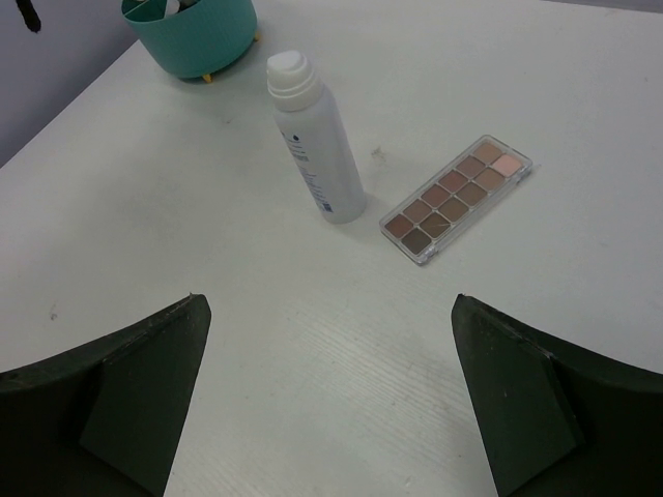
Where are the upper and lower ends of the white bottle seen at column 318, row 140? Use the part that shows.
column 280, row 52 and column 352, row 220
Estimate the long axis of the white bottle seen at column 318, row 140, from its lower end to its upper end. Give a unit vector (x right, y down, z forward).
x=-0.28, y=-0.51, z=-0.81
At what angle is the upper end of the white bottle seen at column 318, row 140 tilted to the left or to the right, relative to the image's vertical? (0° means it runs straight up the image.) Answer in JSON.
{"direction": "left", "degrees": 23}
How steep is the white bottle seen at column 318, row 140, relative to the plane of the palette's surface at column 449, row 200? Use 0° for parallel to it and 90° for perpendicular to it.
86 degrees
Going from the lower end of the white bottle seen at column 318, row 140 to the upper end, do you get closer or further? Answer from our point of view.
closer
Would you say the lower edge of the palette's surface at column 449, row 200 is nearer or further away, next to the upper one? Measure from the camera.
nearer
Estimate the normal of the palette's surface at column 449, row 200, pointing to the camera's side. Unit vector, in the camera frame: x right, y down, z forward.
x=-0.24, y=-0.48, z=-0.84
